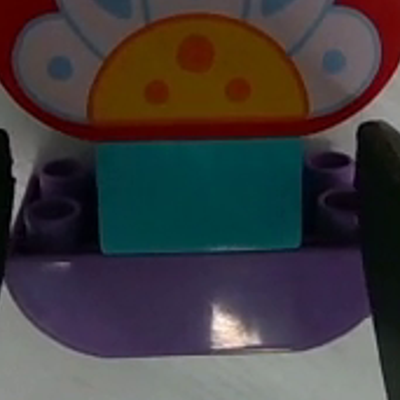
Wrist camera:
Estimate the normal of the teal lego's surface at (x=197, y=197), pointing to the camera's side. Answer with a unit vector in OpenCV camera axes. [0.00, 0.45, -0.89]
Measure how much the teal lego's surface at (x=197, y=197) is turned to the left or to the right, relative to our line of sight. 0 degrees
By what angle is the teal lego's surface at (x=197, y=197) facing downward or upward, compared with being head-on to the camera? down by 27 degrees
